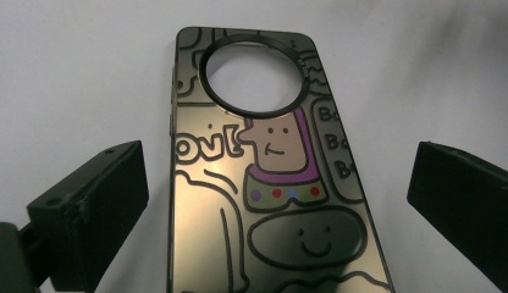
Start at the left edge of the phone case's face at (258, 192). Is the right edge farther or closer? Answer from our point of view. Farther.
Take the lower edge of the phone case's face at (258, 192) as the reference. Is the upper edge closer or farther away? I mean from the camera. Farther away.
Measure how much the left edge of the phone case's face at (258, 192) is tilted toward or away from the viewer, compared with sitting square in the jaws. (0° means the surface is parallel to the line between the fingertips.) Toward by 8 degrees.
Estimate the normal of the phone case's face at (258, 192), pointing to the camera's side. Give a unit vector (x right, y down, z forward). [0.15, -0.48, -0.86]
